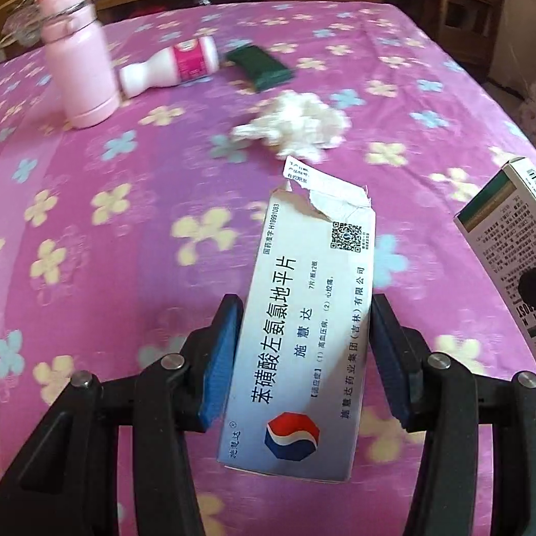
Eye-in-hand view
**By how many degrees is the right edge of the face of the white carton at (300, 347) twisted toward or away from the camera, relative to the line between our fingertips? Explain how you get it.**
Normal (right, down, forward): x=0.00, y=-0.36, z=-0.93
Line between the fingertips: x=1.00, y=0.01, z=-0.09
Result: 4 degrees away

